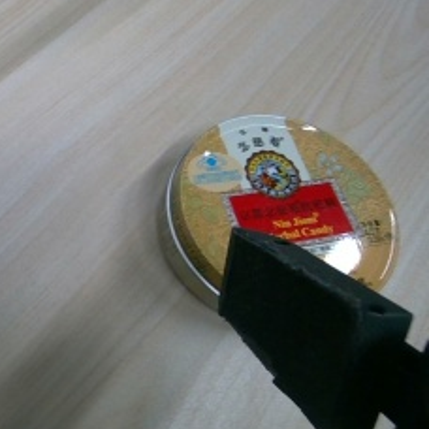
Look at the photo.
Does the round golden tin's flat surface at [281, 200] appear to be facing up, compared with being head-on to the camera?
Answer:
Yes.
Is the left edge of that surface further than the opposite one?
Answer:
No.
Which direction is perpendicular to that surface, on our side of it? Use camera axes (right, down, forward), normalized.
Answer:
[0.41, -0.39, -0.83]
